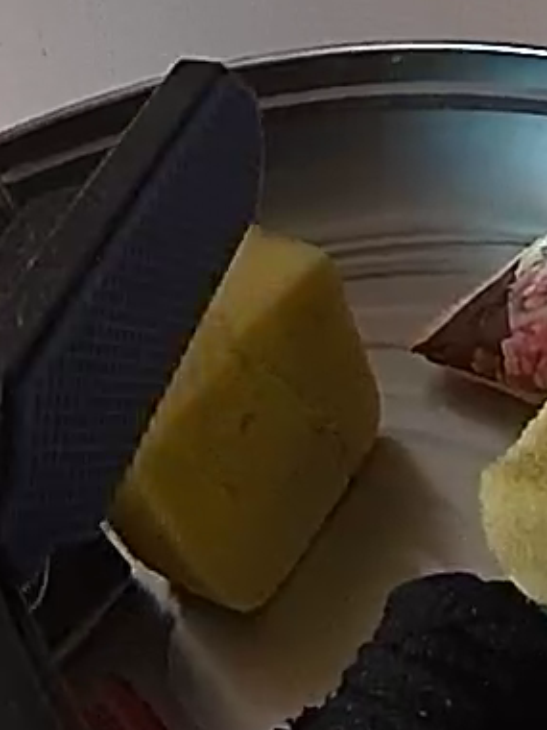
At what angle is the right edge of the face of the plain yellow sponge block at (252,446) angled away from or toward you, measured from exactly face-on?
away from me by 50°
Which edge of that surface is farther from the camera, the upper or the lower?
the lower edge
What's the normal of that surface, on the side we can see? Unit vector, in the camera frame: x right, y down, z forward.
[0.75, 0.22, -0.62]
